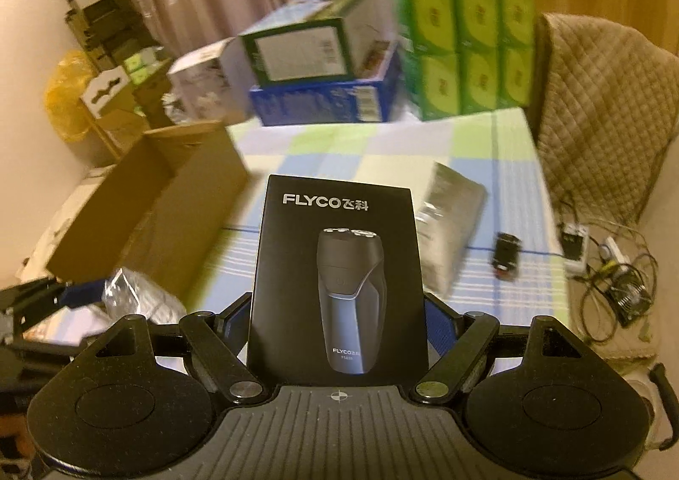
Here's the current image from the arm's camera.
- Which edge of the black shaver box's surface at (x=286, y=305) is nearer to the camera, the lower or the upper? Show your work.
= Normal (right, down, forward): x=0.11, y=-0.47, z=-0.88
Result: Lower
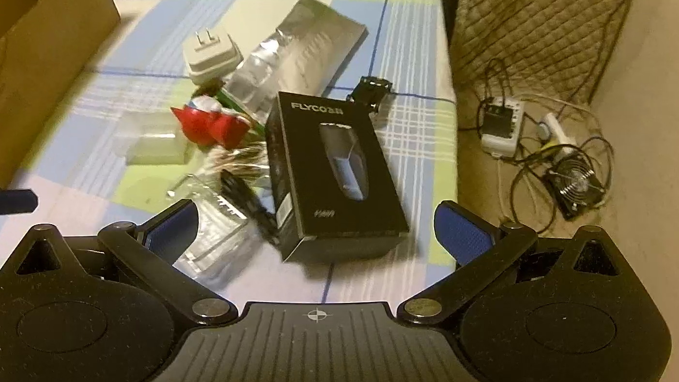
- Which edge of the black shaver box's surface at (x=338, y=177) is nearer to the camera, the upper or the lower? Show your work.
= Normal (right, down, forward): x=0.37, y=-0.53, z=-0.76
Result: Lower
